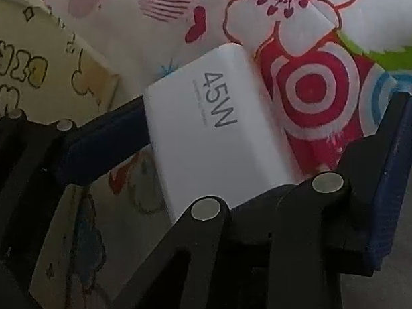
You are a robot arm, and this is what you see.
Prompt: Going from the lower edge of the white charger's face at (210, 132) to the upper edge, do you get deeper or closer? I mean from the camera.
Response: Deeper.

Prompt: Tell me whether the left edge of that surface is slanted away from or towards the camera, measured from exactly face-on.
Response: Away from the camera.

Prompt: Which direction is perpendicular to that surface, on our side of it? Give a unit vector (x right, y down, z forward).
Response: (-0.53, -0.29, -0.80)

